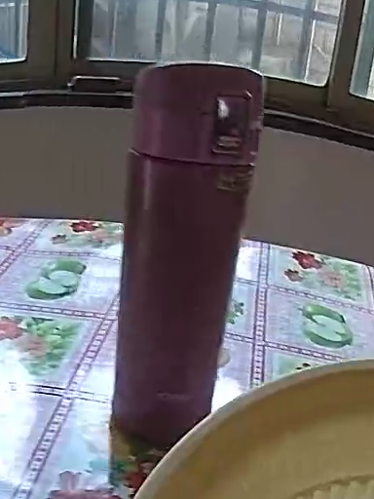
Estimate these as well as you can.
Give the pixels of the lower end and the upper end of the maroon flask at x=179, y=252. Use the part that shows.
x=157, y=447 and x=200, y=62
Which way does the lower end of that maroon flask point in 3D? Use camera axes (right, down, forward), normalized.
x=-0.11, y=0.92, z=0.36
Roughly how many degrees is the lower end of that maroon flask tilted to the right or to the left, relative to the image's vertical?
6 deg to the left
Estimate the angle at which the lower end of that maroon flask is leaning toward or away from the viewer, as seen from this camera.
24 deg away from the viewer
